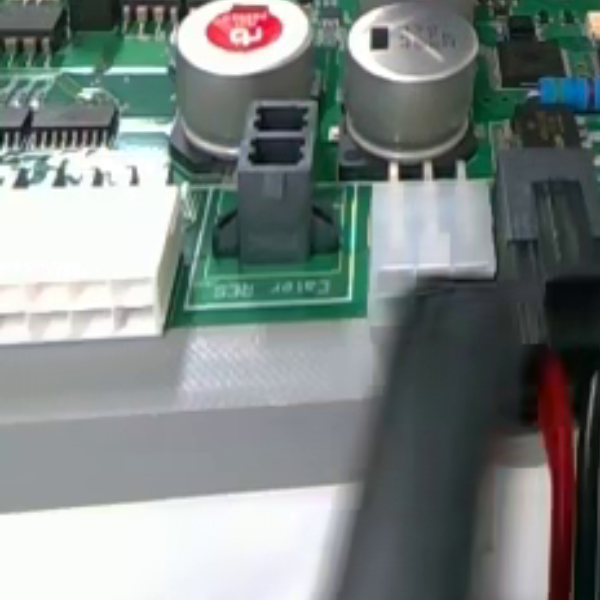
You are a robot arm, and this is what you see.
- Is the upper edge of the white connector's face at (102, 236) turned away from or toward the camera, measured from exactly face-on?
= away
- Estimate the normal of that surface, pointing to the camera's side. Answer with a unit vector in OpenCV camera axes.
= [-0.05, -0.70, -0.71]
